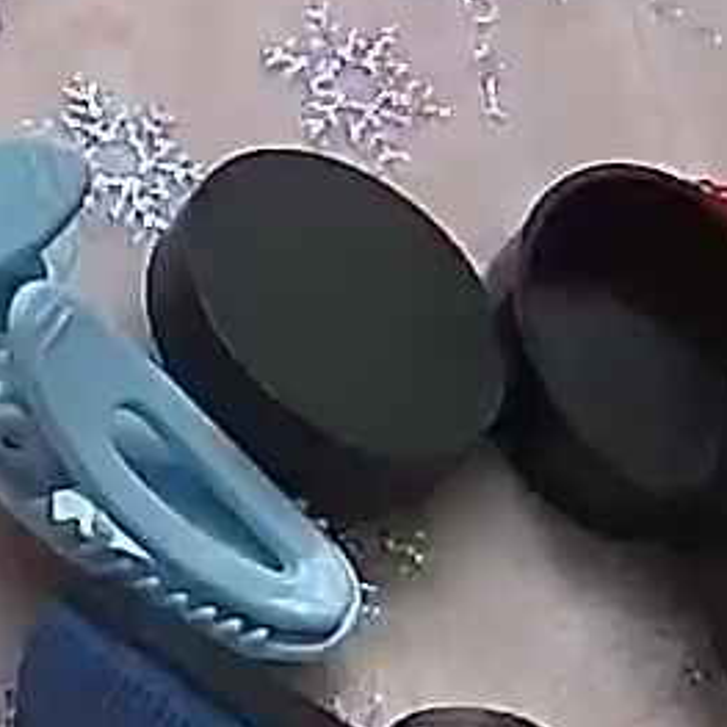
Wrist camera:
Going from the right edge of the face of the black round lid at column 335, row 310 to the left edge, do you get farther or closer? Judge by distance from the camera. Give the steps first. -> Normal (right, down, forward): [0.47, -0.57, -0.67]
Result: Closer
